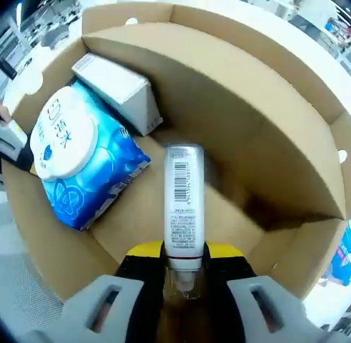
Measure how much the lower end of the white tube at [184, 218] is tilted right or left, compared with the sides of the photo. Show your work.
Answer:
Ends: lower [184, 291]; upper [183, 144]
Result: right by 1 degree
